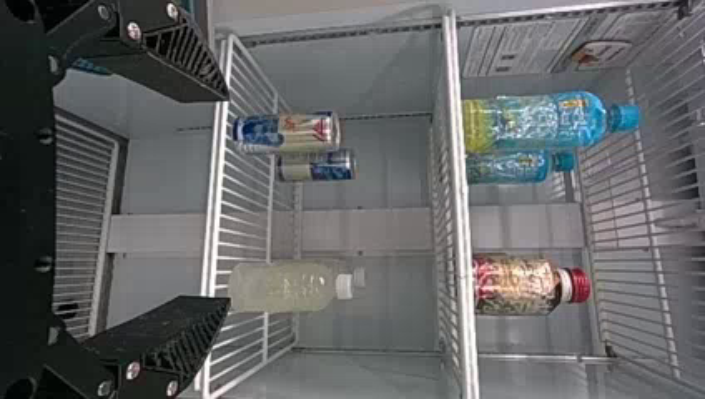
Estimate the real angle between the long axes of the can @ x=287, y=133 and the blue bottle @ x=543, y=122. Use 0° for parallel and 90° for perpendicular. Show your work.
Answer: Ends: right x=340, y=132; left x=231, y=135
Axis, left to right (right, down, forward): x=0.99, y=0.00, z=-0.13
Other ends: right x=638, y=118; left x=465, y=126
Other axis, left to right: x=0.99, y=-0.03, z=-0.11
Result: 2°
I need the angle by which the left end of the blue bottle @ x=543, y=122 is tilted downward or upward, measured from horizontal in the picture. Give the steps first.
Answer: Ends: left x=465, y=126; right x=638, y=118
Result: 3° downward
